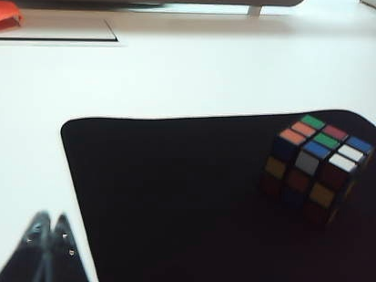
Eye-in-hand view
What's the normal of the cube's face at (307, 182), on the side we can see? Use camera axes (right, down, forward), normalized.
x=-0.59, y=0.36, z=-0.72

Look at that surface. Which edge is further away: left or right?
Left

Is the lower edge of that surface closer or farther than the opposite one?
Farther

